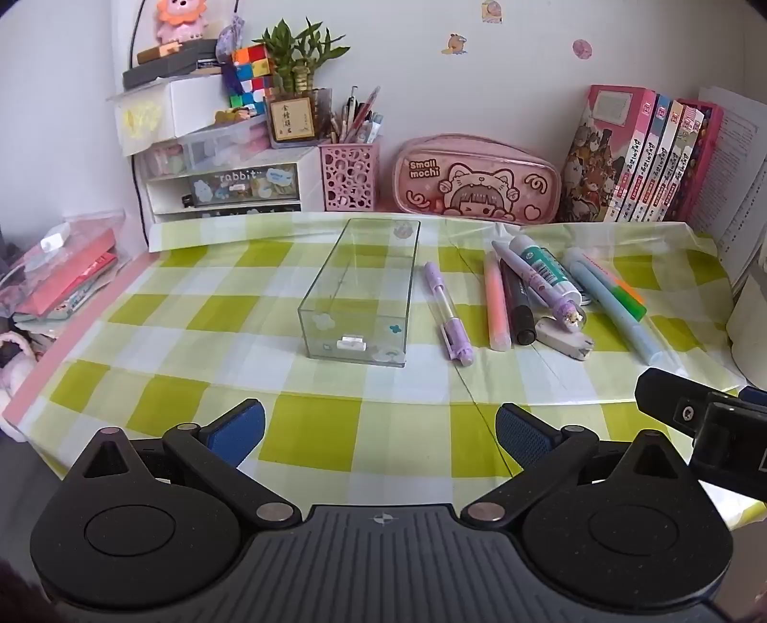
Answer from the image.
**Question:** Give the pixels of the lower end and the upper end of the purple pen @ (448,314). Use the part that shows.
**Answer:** (466,366) and (428,262)

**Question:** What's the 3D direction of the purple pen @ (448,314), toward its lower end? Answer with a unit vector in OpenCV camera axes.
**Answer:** [0.07, 0.58, -0.81]

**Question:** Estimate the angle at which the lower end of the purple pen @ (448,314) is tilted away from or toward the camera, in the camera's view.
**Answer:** 53 degrees toward the camera

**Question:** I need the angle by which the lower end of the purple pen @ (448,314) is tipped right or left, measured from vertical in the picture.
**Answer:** 20 degrees right

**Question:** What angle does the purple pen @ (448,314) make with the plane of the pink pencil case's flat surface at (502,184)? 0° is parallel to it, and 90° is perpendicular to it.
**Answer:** 84 degrees

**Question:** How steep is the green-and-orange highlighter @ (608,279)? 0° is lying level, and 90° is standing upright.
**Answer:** 1 degree

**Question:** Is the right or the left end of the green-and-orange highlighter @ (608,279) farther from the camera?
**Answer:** The left end

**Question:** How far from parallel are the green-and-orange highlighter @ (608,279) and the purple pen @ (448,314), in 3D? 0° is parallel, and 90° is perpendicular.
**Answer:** 8 degrees

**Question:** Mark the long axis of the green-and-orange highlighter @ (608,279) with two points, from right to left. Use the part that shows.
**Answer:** (645,313) and (568,247)

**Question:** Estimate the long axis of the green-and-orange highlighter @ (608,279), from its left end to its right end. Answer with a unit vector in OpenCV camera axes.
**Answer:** [0.22, 0.57, -0.79]

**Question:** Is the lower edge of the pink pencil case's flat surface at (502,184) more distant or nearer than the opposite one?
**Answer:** More distant

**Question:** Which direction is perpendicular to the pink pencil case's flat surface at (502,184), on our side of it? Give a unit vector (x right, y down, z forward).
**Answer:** [-0.03, 0.57, -0.82]

